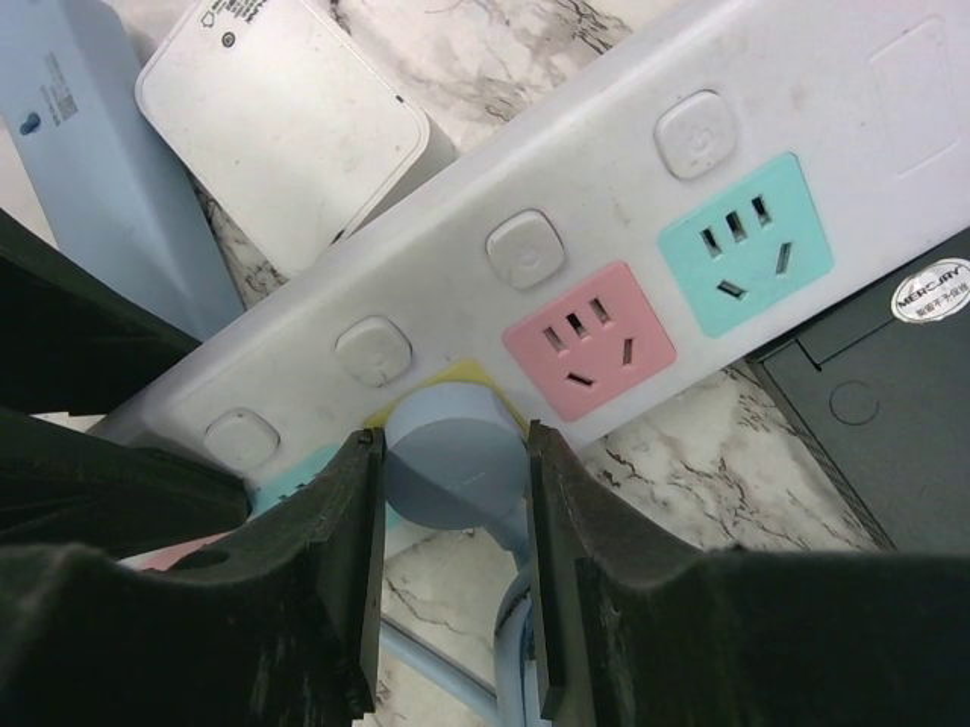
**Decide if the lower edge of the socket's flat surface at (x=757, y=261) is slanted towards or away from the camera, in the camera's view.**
Away.

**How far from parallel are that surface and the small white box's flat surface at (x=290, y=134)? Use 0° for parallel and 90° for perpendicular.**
36°.

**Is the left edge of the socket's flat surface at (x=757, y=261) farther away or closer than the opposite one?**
Closer.

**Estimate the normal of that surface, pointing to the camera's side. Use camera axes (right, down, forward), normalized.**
x=0.08, y=0.50, z=-0.87

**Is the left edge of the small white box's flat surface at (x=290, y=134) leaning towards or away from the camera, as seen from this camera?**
Away.

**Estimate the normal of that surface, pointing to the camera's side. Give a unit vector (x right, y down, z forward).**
x=-0.27, y=-0.01, z=-0.96

